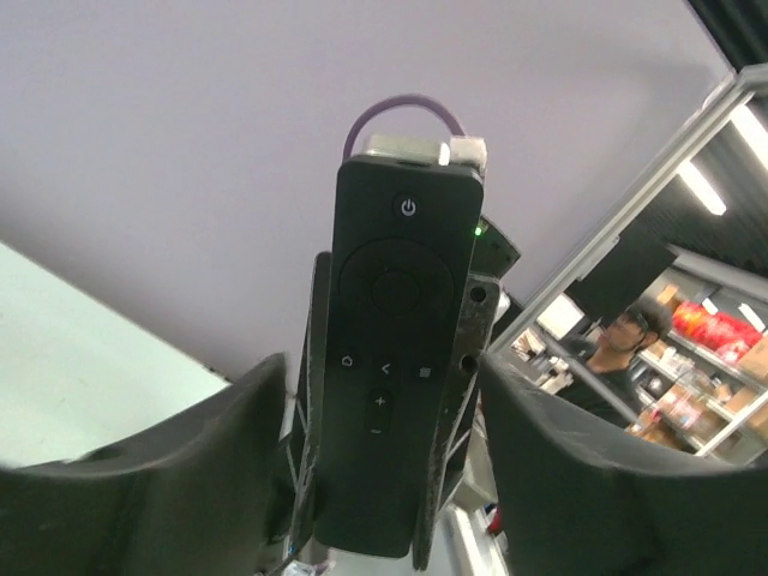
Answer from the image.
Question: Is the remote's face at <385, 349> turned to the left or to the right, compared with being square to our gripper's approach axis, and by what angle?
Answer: 6 degrees left.

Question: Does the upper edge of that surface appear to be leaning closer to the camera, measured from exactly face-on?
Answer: Yes.

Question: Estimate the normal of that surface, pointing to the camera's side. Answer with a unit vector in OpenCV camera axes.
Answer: (-0.10, 0.41, -0.90)

